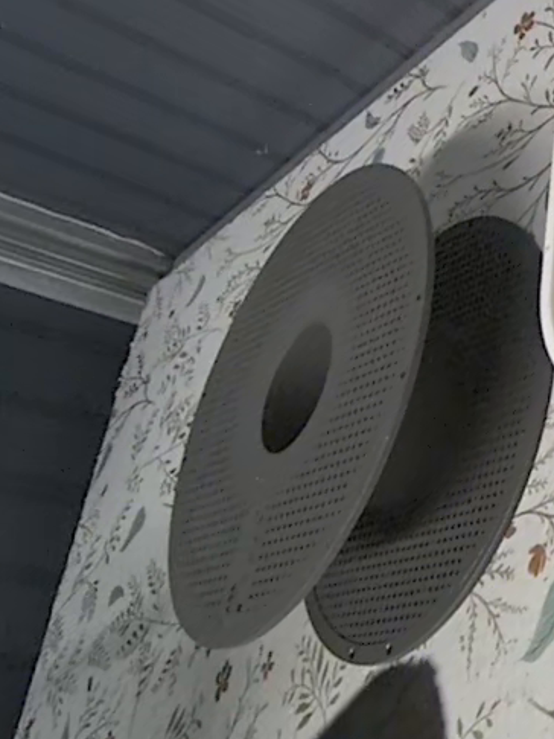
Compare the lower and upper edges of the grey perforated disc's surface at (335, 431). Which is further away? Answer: Upper.
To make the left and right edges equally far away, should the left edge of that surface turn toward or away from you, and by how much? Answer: Turn it toward me by 63 degrees.
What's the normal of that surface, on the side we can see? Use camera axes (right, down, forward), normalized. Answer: [-0.88, -0.29, -0.38]
